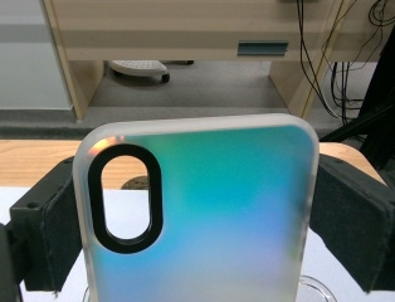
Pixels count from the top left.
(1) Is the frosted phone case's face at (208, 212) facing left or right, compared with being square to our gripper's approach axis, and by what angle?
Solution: Right by 5 deg
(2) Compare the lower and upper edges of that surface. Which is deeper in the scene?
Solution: The lower edge
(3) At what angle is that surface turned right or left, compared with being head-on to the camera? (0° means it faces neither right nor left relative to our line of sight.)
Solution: Right by 14 deg
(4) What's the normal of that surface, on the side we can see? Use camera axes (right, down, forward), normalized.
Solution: (0.18, 0.30, -0.94)
